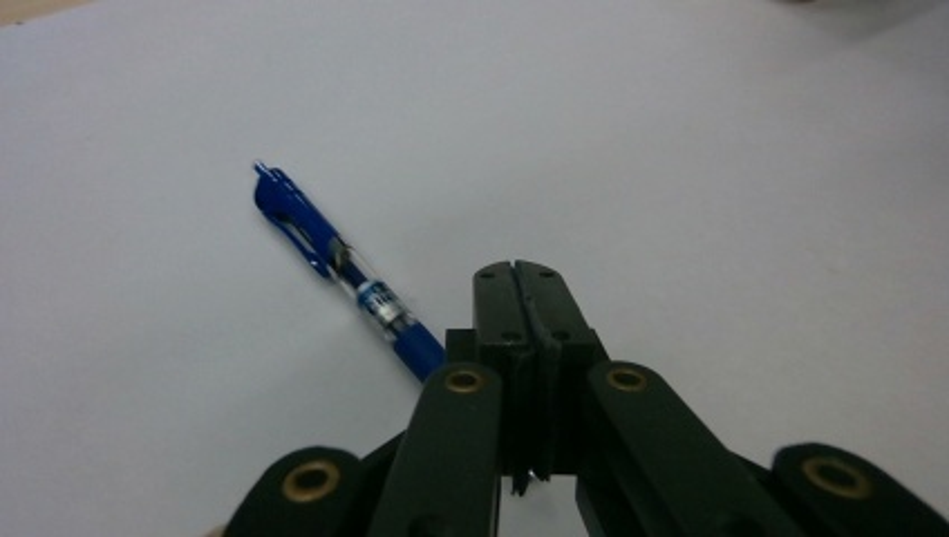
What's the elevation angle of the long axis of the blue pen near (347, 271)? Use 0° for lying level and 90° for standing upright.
2 degrees
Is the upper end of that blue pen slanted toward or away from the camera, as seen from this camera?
away
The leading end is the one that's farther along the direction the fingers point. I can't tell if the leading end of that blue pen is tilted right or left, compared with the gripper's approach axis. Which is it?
left
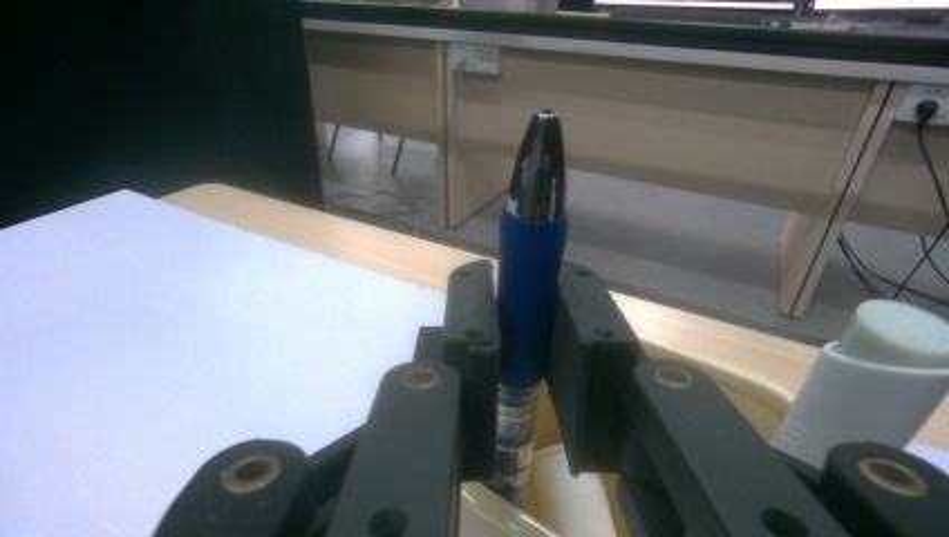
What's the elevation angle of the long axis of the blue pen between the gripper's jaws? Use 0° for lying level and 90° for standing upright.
80 degrees
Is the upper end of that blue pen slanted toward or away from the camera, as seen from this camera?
toward
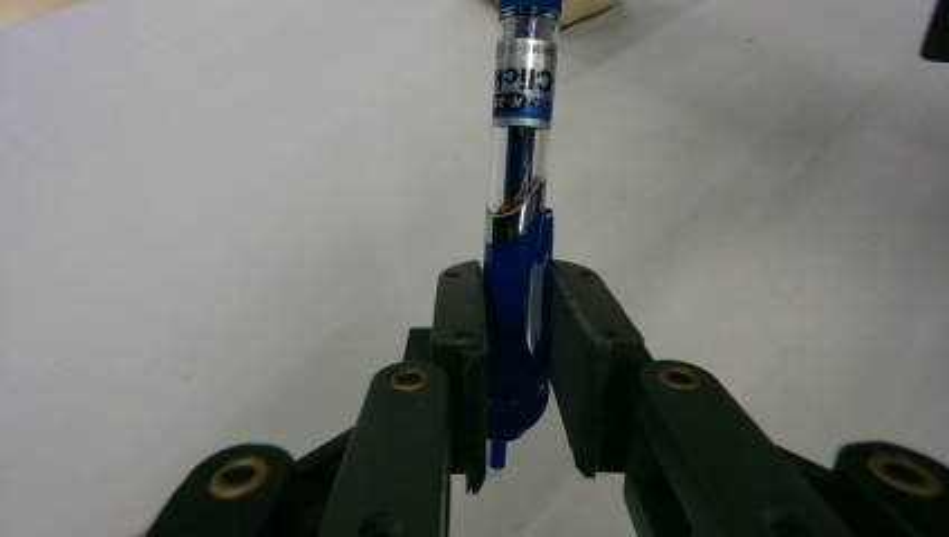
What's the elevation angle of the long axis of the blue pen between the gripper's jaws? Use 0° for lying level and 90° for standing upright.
49 degrees
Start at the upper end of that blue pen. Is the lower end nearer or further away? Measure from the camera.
further away
